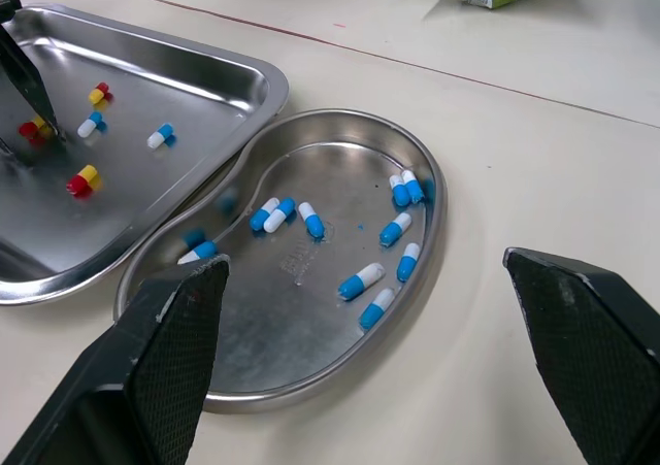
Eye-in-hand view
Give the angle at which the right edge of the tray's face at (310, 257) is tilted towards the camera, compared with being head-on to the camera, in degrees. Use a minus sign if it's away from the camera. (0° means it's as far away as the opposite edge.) 5
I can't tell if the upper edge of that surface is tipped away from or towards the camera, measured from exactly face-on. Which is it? Away from the camera
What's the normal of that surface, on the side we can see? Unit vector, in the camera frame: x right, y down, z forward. x=-0.04, y=-0.63, z=-0.78
